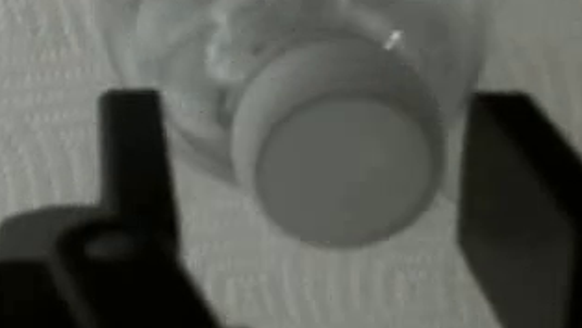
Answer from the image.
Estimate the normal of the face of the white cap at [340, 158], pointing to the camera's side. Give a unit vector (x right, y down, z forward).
(0.13, 0.48, -0.87)
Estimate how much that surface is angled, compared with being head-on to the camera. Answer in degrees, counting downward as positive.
29
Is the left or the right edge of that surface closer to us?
left
